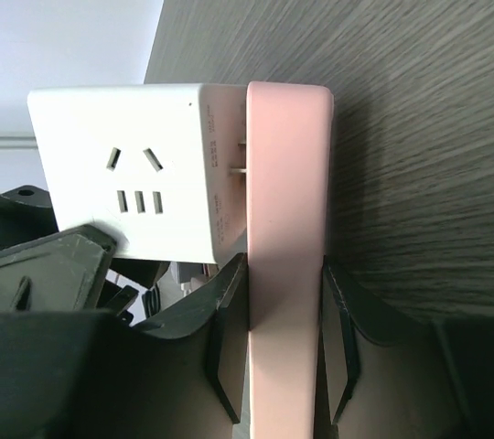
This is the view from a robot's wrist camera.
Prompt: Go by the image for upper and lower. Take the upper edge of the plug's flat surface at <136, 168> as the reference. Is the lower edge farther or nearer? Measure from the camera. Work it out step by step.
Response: Normal (right, down, forward): [-0.18, 0.46, -0.87]
Result: Farther.

